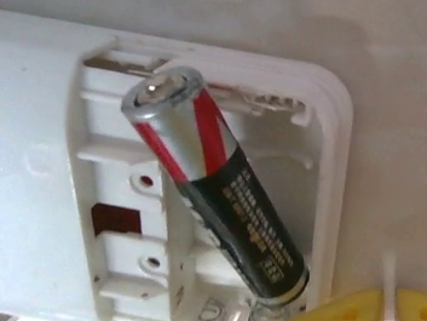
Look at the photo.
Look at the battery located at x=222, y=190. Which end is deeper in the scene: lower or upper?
lower
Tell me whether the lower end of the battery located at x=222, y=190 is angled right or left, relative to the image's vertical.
right
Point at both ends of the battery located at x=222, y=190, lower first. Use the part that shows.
x=294, y=299 and x=149, y=77
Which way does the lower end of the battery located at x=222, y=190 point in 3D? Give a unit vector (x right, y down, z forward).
x=0.47, y=0.77, z=0.43
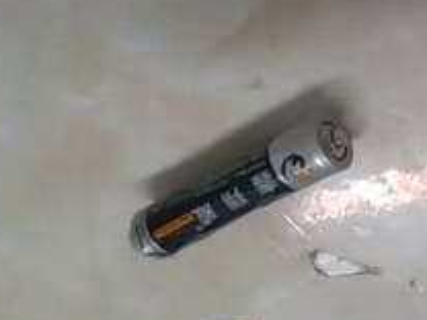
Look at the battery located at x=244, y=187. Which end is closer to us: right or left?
right
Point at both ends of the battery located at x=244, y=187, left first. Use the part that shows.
x=132, y=246 and x=349, y=133
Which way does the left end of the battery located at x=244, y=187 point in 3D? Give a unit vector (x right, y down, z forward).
x=-0.70, y=0.39, z=0.60
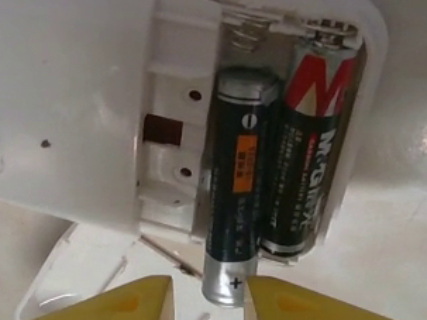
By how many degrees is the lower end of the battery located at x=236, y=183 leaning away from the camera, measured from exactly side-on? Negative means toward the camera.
35
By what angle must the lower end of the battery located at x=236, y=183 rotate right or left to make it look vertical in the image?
turn it right by 4 degrees
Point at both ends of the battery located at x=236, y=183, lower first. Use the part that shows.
x=227, y=306 and x=245, y=67
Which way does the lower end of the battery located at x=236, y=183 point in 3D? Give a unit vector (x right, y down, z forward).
x=-0.04, y=0.85, z=0.52
